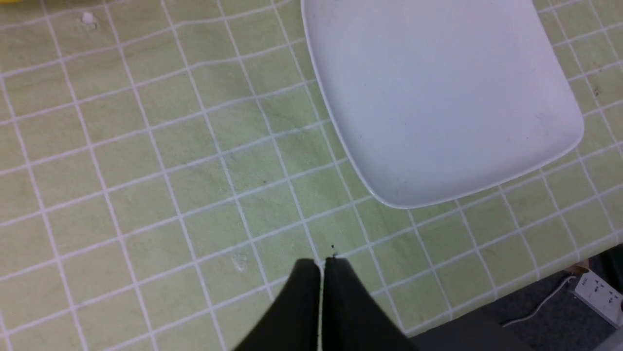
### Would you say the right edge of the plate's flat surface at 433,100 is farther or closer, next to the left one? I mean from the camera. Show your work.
Normal (right, down, forward): (0.18, -0.18, -0.97)
Result: Farther.

